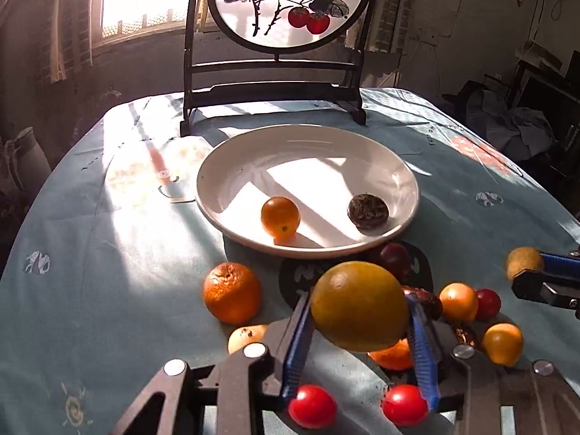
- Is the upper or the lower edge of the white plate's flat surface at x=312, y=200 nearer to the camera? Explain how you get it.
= Normal (right, down, forward): x=0.02, y=-0.75, z=-0.66
Result: Lower.
